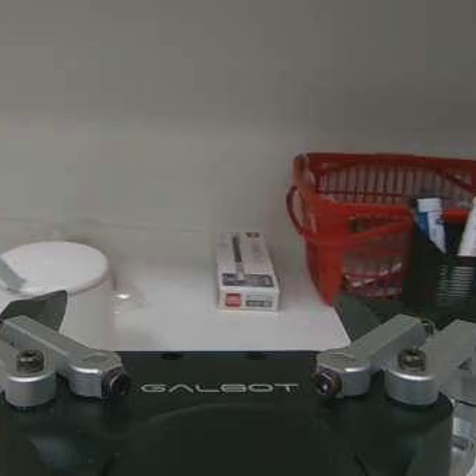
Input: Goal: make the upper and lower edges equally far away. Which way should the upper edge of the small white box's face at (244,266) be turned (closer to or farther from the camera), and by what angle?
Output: Turn it closer to the camera by 63°
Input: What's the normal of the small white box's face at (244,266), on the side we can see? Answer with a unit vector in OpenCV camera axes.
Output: x=0.05, y=-0.91, z=-0.41
